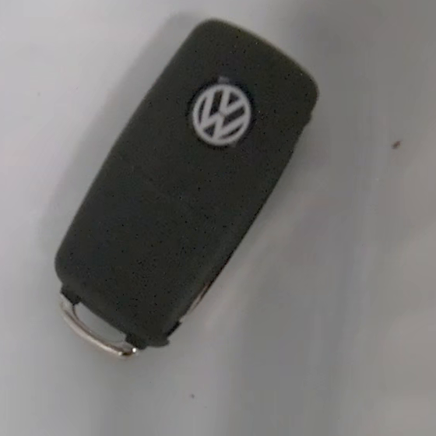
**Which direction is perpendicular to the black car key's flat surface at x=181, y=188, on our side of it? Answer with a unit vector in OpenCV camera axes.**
(0.07, -0.30, -0.95)

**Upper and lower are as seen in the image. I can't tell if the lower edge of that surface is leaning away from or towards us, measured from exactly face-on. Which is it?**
Towards.

